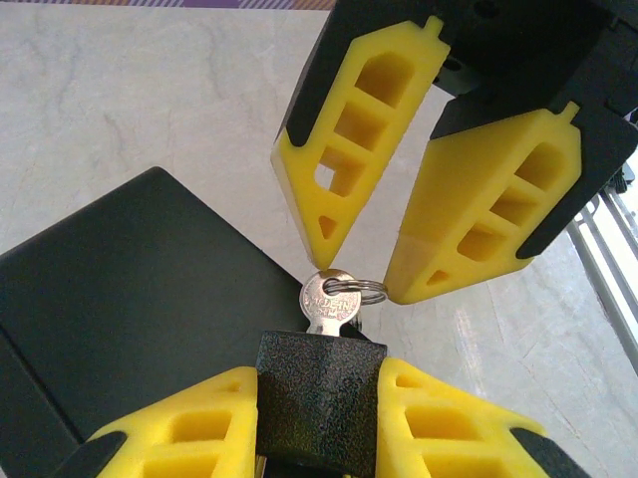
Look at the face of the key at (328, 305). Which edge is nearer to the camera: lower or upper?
the lower edge

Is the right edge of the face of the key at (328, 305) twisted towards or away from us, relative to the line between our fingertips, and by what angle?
5° towards us

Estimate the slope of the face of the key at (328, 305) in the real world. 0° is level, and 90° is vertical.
9°

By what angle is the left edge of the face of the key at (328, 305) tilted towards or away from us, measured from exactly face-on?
3° away from us

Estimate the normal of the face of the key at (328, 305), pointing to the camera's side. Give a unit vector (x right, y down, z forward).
(-0.08, -0.48, -0.88)

